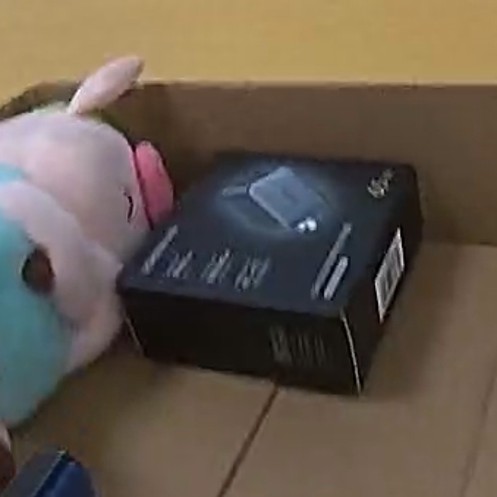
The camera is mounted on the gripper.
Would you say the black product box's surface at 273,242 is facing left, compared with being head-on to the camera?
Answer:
yep
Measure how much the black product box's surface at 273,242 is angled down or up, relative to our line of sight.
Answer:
up by 52°
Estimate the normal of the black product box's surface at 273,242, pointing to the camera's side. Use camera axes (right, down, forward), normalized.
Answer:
[-0.19, -0.78, -0.60]
